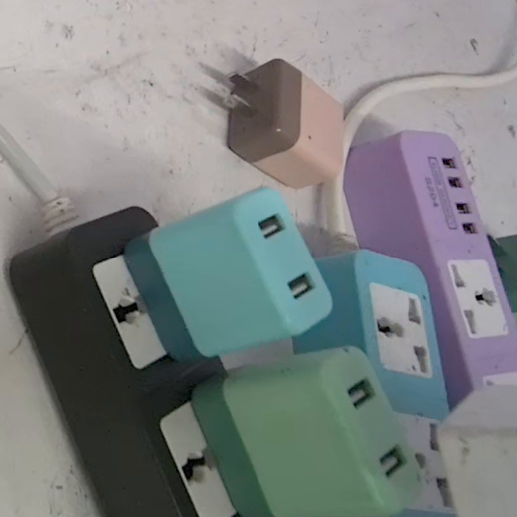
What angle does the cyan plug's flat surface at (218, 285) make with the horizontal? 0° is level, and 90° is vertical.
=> 79°.
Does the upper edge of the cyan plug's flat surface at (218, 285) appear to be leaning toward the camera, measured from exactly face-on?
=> Yes.
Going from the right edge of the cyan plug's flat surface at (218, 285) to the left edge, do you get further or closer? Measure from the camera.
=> Further.
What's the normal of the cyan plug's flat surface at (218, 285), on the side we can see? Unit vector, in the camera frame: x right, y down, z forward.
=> [-0.34, 0.32, -0.89]
